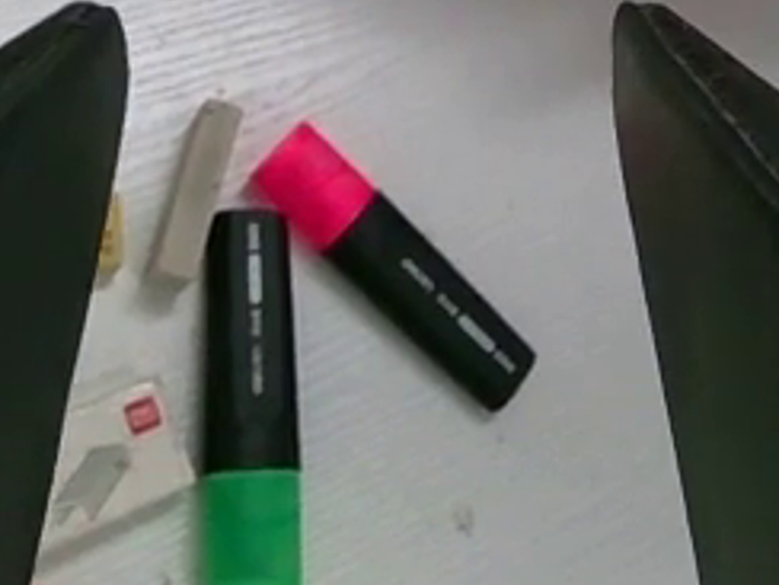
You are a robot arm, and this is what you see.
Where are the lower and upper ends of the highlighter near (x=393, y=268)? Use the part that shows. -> (x=517, y=391) and (x=275, y=149)
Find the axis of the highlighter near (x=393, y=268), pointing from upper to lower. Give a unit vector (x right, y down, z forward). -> (0.71, 0.68, 0.18)
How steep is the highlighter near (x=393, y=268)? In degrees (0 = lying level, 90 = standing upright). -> 2°.
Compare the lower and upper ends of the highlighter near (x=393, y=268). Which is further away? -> The lower end.
